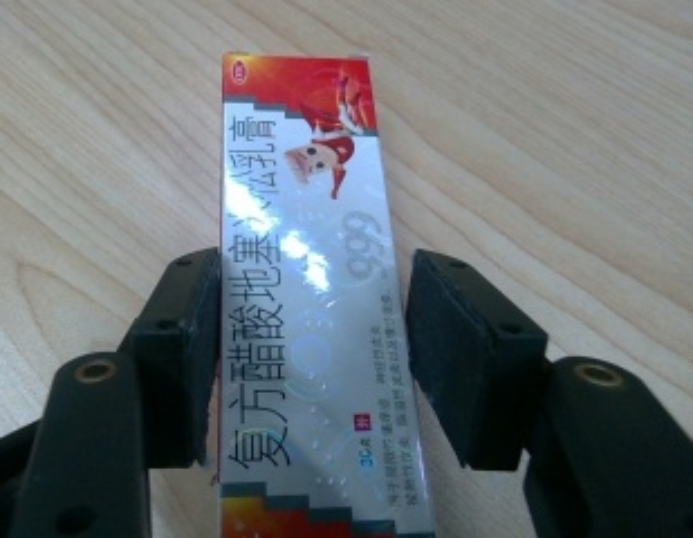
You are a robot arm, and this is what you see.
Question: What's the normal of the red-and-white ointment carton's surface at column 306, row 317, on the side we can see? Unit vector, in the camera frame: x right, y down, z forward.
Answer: [0.20, -0.39, -0.90]

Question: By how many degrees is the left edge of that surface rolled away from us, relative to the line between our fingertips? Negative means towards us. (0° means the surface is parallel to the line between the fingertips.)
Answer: -2

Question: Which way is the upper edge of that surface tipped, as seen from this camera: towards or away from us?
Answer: away from us

